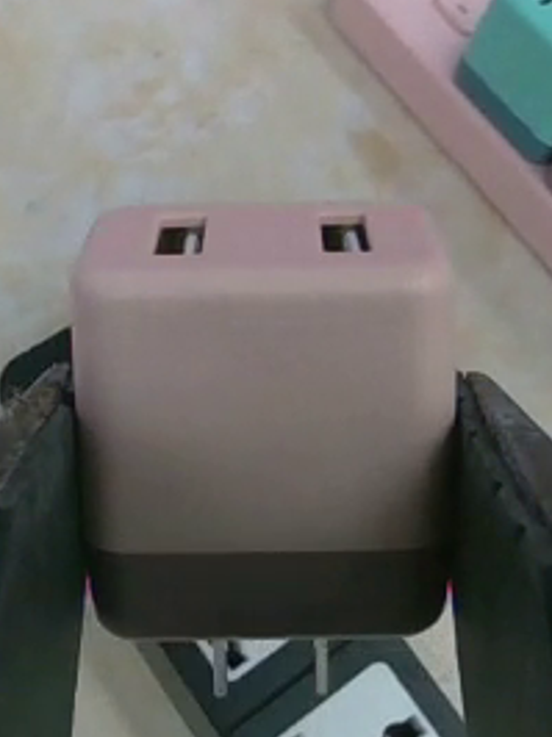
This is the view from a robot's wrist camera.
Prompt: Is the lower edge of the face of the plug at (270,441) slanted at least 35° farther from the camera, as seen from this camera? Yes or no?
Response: no

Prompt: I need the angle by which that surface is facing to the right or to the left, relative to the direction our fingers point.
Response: right by 1°

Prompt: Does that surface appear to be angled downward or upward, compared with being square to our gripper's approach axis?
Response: up

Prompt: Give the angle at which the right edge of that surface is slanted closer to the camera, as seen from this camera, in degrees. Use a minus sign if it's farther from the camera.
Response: -1

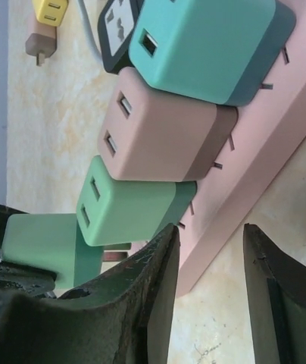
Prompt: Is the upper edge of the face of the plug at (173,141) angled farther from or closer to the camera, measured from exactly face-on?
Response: closer

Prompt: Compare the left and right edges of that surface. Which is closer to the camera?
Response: left

